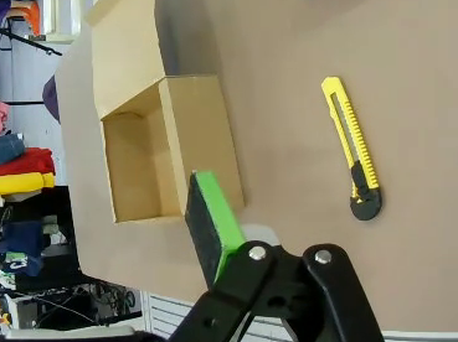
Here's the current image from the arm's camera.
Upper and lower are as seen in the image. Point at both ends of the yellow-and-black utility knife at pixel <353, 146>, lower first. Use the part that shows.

<374, 217> and <328, 77>

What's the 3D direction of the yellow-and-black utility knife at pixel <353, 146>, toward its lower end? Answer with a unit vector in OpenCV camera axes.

(0.26, 0.95, -0.17)

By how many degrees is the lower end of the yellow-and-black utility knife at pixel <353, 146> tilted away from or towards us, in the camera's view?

Towards us by 8 degrees.

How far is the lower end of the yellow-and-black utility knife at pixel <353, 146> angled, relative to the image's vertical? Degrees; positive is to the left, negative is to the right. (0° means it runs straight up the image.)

-18

